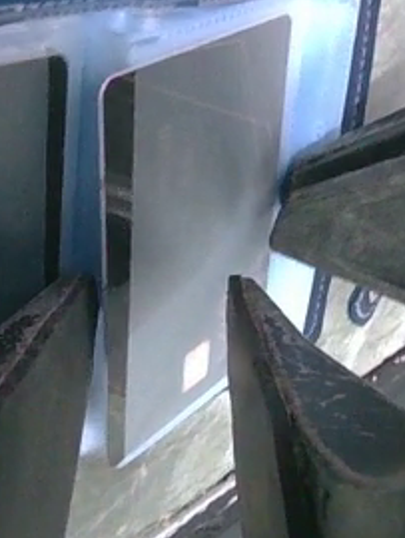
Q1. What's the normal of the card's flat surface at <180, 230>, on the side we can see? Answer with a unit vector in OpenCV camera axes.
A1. (0.74, 0.40, -0.55)

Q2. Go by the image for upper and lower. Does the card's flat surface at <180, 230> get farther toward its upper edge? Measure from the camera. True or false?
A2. False.

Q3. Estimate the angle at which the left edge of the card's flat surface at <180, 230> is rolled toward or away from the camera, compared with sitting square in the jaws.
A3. Toward by 48°.

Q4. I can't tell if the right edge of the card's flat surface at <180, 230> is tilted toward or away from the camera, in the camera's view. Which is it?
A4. Away.

